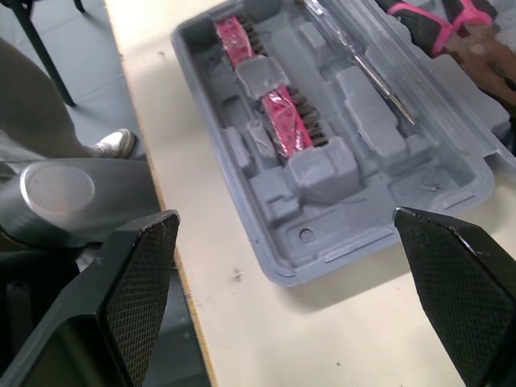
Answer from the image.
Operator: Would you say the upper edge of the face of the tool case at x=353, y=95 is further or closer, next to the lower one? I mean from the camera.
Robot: further
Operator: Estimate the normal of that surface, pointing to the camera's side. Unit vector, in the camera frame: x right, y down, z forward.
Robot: x=-0.27, y=-0.39, z=-0.88
